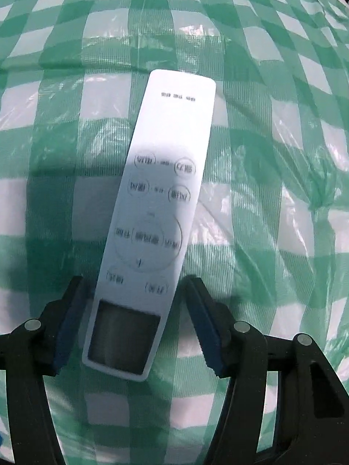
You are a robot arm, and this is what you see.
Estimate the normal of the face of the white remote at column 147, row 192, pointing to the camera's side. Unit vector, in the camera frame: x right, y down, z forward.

x=-0.03, y=0.02, z=-1.00

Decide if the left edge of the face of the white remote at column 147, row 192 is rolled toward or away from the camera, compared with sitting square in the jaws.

Away from the camera.

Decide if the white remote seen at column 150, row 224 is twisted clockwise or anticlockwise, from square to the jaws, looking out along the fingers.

Clockwise.

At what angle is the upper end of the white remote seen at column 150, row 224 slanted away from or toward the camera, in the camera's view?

Toward the camera by 1°.

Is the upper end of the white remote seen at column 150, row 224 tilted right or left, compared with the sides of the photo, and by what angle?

Right by 13°.

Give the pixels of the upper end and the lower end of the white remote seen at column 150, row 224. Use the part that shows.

column 184, row 71 and column 111, row 375

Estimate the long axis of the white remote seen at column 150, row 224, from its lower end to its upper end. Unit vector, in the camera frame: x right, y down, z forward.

x=0.24, y=-0.97, z=-0.02

